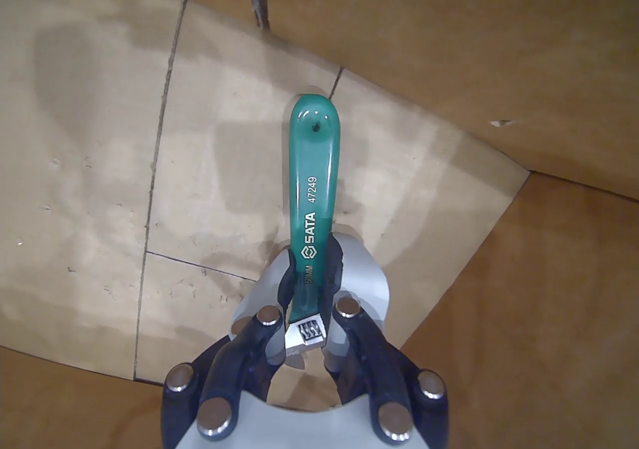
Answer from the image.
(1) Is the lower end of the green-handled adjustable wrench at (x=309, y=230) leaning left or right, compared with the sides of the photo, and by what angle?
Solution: left by 3°
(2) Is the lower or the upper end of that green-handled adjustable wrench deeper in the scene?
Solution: the lower end
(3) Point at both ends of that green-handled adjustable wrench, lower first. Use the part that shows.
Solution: (x=304, y=355) and (x=315, y=94)
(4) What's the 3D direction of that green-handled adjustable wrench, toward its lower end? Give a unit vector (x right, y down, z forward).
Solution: [-0.06, 0.96, 0.28]
